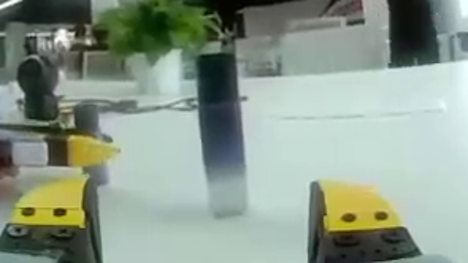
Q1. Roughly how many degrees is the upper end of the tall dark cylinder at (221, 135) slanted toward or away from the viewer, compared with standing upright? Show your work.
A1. Ends: upper (213, 53); lower (228, 215)
Axis, lower to upper (right, down, forward): (-0.09, -0.97, -0.24)
Up: (-0.08, -0.96, -0.26)
Result: away by 2 degrees

